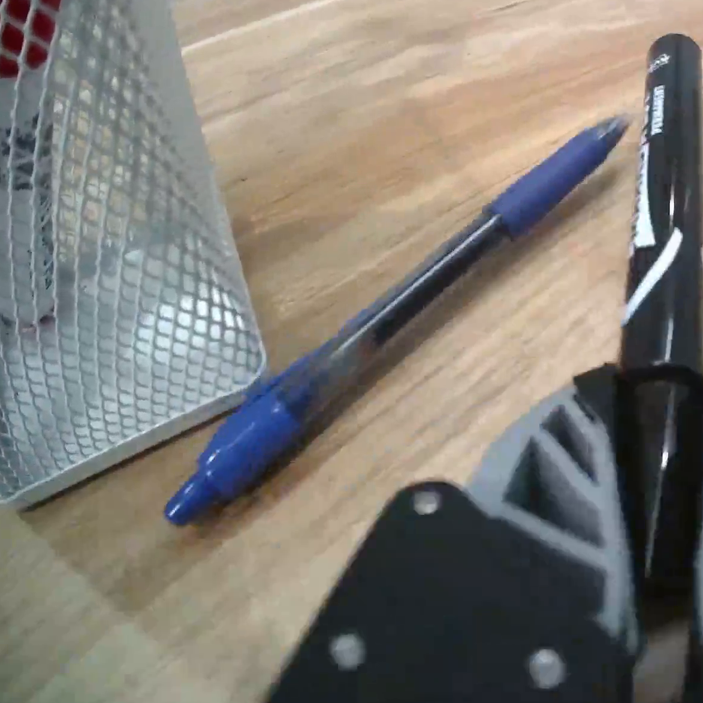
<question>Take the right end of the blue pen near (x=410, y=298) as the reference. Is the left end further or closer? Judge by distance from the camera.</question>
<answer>Closer.</answer>
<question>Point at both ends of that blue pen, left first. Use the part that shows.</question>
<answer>(x=168, y=519) and (x=624, y=116)</answer>
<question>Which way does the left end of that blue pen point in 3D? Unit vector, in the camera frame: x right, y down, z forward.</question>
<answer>[-0.72, 0.67, -0.17]</answer>
